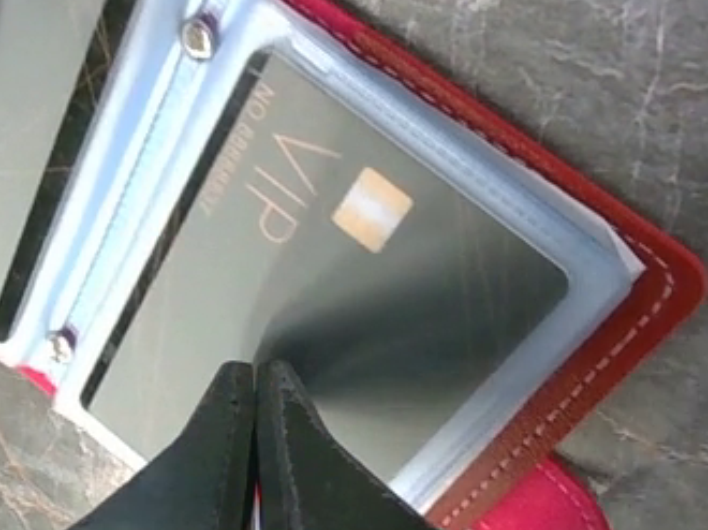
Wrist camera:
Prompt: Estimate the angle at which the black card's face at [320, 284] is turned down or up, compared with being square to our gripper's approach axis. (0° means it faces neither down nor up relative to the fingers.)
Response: 25 deg up

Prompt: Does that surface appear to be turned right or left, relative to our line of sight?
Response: left

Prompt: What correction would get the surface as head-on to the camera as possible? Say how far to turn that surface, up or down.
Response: turn it 25 deg up

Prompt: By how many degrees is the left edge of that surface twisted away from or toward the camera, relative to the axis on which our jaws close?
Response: 27 deg away

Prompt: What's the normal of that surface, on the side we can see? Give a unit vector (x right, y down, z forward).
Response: (-0.38, 0.37, -0.85)

